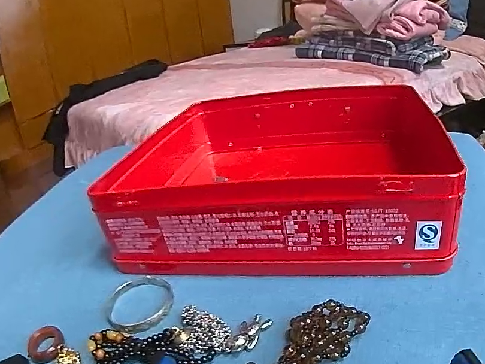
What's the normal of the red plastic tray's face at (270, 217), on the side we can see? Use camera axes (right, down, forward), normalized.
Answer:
[-0.26, 0.44, -0.86]
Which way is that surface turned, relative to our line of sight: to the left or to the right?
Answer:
To the left
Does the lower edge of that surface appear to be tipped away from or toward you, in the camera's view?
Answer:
Away from me
